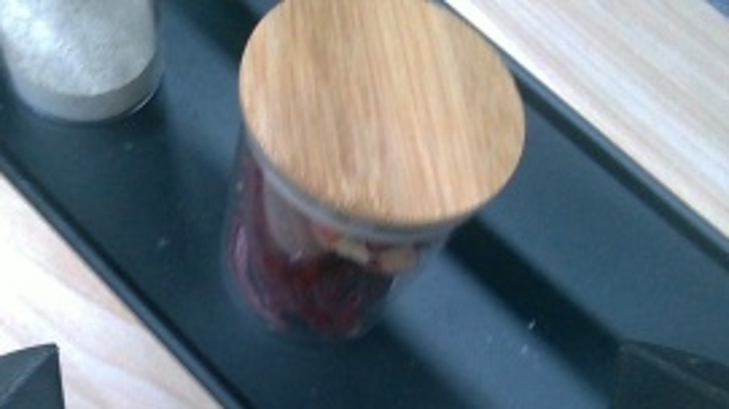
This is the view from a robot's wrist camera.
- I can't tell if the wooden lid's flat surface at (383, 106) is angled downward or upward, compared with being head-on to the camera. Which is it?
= Upward
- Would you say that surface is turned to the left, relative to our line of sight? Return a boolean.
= False
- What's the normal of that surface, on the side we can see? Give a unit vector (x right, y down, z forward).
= (0.29, -0.52, -0.80)
